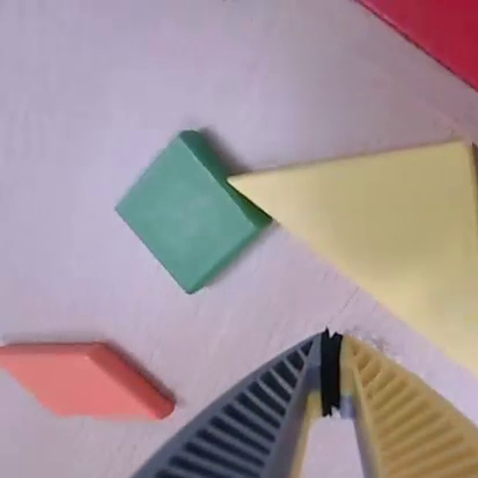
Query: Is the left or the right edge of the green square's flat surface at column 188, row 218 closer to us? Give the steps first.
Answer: Normal (right, down, forward): [-0.45, 0.24, -0.86]
Result: Right
